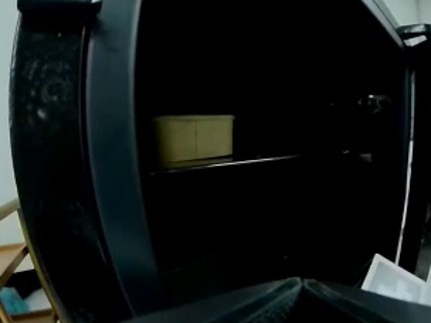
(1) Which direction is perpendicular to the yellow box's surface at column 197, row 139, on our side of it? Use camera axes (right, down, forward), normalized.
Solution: [0.46, 0.15, -0.88]
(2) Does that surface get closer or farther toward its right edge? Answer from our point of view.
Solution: farther
